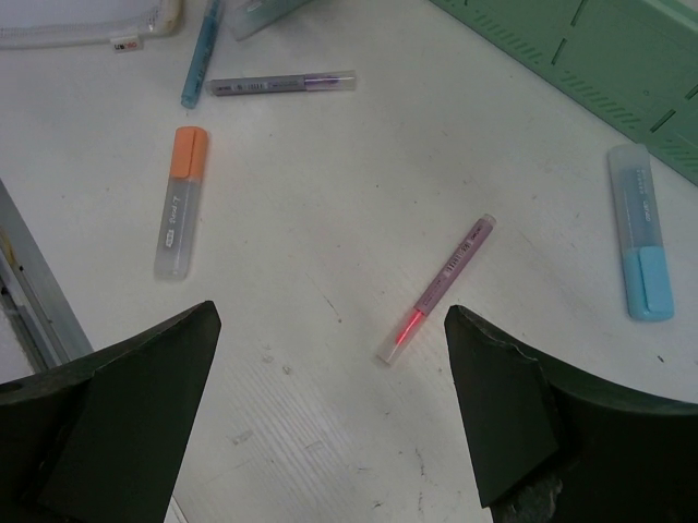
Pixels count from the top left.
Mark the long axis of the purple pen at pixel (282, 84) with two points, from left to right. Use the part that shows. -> (206, 89) and (356, 80)
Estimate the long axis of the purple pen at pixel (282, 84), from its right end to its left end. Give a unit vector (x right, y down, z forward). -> [-1.00, 0.02, 0.09]
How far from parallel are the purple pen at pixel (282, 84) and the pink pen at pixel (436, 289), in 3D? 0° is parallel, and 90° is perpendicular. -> 52 degrees
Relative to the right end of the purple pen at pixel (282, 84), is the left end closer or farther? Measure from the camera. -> farther
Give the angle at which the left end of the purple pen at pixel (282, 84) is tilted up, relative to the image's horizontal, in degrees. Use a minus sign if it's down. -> -4
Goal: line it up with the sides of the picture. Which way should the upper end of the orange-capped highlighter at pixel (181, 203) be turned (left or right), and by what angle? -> turn it left by 8 degrees
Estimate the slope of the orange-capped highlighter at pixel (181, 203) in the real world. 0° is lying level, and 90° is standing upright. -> 4 degrees
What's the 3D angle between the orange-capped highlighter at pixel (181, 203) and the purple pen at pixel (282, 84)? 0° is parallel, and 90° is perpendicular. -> 85 degrees
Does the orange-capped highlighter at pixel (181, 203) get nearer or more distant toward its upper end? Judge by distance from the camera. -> more distant
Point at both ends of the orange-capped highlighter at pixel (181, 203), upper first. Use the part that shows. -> (193, 126) and (170, 279)
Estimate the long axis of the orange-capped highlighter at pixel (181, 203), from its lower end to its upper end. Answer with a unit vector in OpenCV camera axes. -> [0.08, -0.98, 0.17]
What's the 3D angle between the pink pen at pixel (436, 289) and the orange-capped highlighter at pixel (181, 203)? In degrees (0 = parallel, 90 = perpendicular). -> 33 degrees
